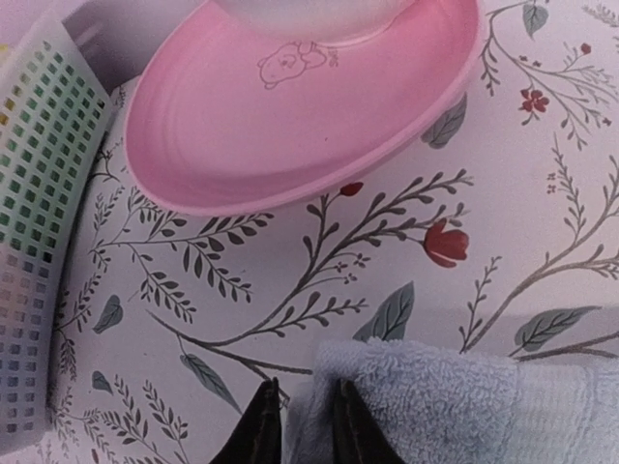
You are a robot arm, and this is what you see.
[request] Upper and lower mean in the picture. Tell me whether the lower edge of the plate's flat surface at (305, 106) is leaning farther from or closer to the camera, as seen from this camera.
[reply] closer
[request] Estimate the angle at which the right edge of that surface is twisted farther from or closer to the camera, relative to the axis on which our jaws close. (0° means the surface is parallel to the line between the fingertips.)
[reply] closer by 22°
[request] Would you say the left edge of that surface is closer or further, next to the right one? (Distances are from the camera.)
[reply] further
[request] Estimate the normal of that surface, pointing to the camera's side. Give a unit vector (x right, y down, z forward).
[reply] x=-0.38, y=-0.31, z=-0.87
